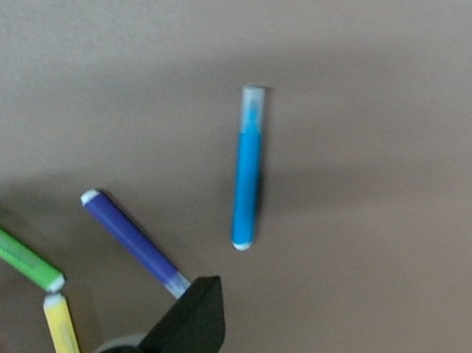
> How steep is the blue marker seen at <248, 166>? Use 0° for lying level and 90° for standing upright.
3 degrees
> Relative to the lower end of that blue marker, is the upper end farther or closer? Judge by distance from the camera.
Closer
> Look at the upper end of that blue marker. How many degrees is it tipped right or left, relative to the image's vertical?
5 degrees right
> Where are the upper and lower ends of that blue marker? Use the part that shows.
<254, 86> and <241, 249>
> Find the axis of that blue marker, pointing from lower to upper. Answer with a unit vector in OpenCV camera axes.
(0.05, -0.94, -0.33)
